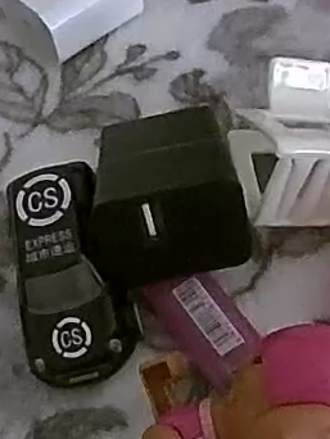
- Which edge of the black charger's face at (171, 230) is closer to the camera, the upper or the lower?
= upper
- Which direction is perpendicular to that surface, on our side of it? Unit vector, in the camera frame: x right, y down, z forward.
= [0.03, 0.48, -0.87]
